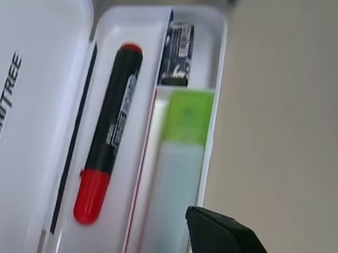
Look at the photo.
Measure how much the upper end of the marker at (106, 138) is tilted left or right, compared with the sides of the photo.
15° right.
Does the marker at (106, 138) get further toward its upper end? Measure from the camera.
Yes.
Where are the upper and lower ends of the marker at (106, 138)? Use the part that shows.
(131, 43) and (84, 224)
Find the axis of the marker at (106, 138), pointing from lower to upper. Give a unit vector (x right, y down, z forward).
[0.18, -0.89, 0.43]
